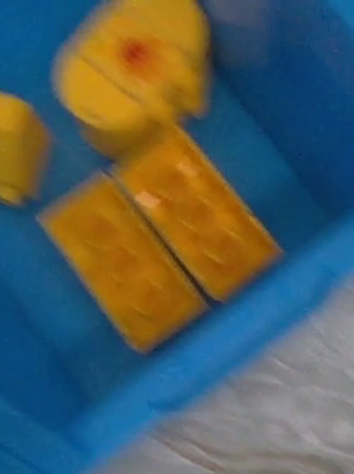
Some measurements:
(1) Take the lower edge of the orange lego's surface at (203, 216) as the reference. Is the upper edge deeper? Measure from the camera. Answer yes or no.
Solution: Yes.
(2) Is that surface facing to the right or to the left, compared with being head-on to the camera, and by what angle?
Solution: Left by 5 degrees.
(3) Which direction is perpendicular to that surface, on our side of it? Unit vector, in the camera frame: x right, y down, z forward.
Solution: (-0.12, -0.33, -0.94)
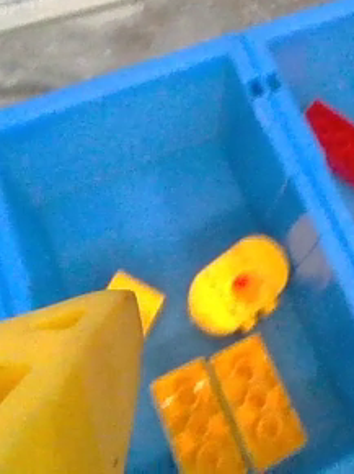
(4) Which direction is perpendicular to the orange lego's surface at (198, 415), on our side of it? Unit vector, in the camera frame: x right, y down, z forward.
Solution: (-0.02, -0.27, -0.96)
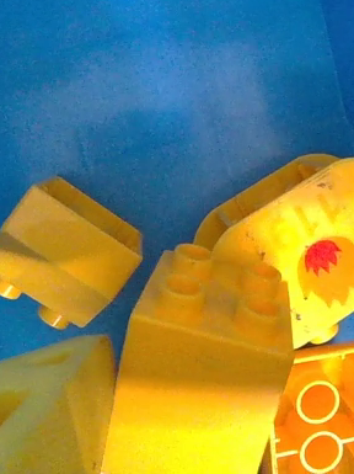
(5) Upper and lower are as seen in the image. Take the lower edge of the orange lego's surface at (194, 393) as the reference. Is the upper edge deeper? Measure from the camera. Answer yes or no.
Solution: No.
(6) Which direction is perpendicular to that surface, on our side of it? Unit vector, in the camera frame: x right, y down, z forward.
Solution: (-0.09, 0.32, -0.94)
